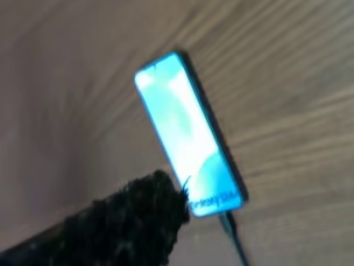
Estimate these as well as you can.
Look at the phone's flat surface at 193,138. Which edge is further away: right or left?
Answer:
the left edge
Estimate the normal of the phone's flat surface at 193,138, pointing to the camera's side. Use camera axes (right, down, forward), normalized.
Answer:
[-0.74, 0.33, -0.58]
